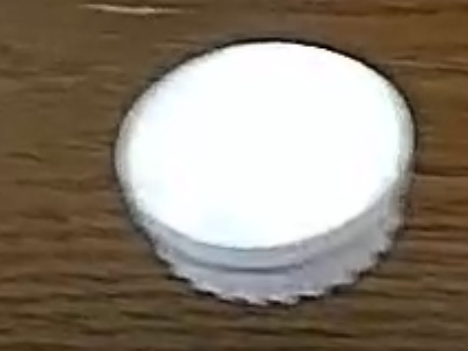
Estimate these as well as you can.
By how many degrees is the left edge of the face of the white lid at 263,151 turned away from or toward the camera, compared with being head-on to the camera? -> away by 9 degrees
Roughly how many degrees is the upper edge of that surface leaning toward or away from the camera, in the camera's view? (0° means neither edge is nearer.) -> away by 43 degrees
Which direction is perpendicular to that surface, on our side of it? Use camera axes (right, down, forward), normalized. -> [-0.13, -0.67, -0.73]
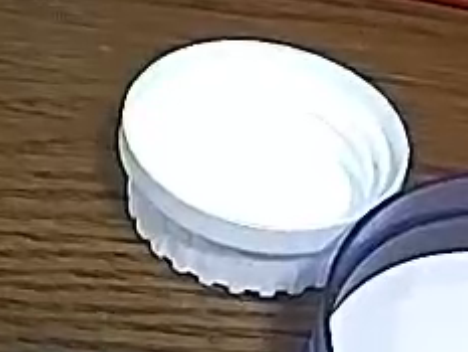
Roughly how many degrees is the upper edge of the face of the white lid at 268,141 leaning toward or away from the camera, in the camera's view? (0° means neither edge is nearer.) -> away by 47 degrees
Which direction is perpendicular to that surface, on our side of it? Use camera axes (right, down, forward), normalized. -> [0.16, -0.70, -0.69]
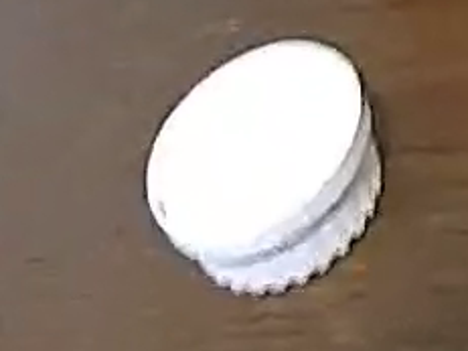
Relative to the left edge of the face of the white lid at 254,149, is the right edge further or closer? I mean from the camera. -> closer
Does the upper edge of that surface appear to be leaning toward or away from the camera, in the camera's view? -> away
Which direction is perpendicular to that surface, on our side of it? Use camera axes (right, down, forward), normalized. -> [-0.44, -0.63, -0.64]
